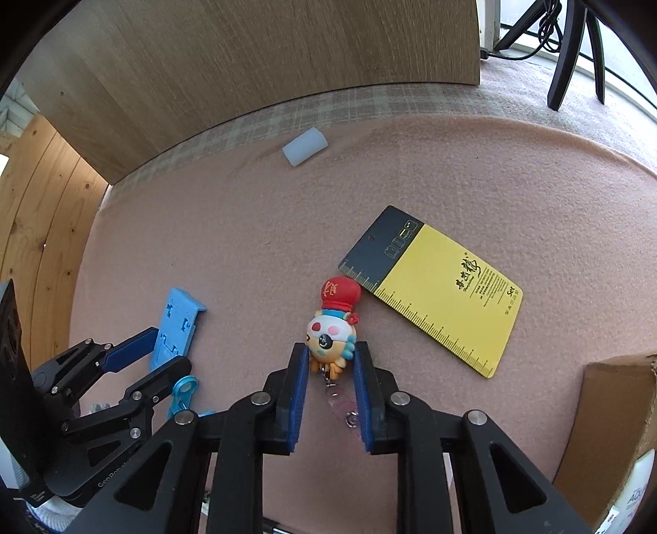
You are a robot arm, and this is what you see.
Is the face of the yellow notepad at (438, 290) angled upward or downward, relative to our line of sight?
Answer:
upward
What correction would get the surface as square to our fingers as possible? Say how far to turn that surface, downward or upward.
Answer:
turn it downward by 28 degrees
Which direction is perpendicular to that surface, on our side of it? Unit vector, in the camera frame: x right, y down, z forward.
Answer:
x=-0.30, y=-0.27, z=-0.91
